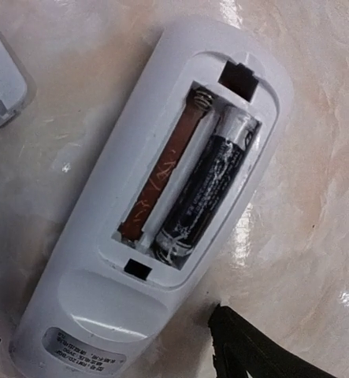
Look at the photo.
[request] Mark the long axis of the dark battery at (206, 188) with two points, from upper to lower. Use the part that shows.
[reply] (245, 111) and (162, 261)
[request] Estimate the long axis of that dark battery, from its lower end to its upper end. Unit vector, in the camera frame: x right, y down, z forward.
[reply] x=0.49, y=-0.87, z=-0.08
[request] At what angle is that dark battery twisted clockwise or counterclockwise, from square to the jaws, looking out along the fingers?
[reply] 28 degrees clockwise
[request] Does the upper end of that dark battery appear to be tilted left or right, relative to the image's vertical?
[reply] Right
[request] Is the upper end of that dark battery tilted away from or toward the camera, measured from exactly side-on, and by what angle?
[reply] 1 degree toward the camera
